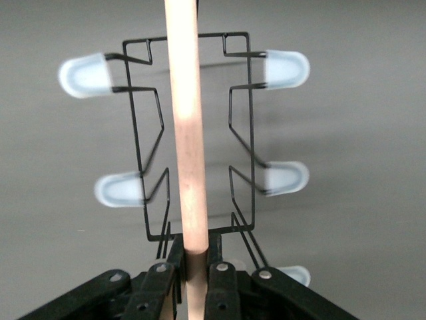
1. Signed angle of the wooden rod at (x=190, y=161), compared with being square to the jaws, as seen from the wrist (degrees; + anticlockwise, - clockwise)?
1
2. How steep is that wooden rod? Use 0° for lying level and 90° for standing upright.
1 degree
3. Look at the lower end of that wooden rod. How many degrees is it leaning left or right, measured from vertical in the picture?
3 degrees right
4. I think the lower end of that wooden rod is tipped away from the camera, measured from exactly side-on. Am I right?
Yes
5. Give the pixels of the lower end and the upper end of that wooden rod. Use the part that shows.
(x=199, y=319) and (x=181, y=0)
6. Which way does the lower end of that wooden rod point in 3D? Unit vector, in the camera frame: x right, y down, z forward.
x=0.04, y=0.98, z=0.20
